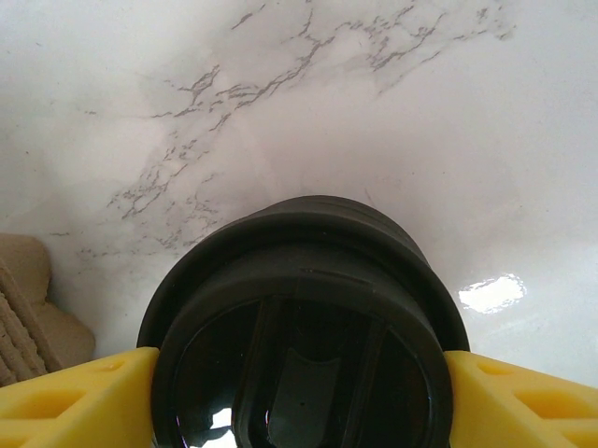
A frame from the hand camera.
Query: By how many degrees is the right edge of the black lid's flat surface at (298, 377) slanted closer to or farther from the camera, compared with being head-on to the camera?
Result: closer by 4°
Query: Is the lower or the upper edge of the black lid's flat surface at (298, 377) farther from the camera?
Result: lower
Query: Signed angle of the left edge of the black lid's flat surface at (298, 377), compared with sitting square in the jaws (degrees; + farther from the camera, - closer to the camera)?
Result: 3
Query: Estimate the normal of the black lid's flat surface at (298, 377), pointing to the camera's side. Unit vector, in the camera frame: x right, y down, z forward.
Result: x=-0.06, y=0.18, z=-0.98
